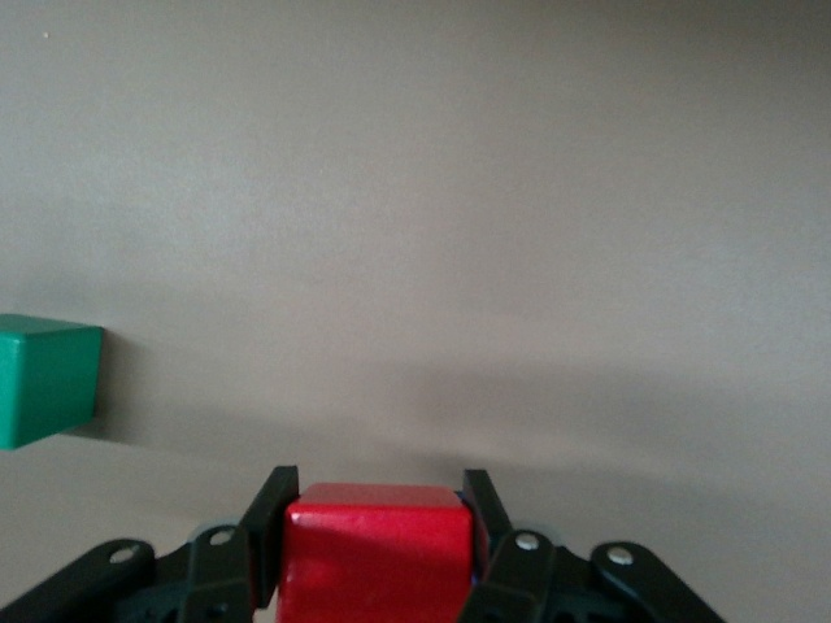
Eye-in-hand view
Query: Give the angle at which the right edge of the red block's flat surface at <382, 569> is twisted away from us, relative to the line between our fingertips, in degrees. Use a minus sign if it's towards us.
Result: 1
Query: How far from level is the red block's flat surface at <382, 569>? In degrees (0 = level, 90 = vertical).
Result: 7 degrees
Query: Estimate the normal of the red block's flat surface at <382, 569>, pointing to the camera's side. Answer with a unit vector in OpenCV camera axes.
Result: x=0.02, y=-0.07, z=-1.00
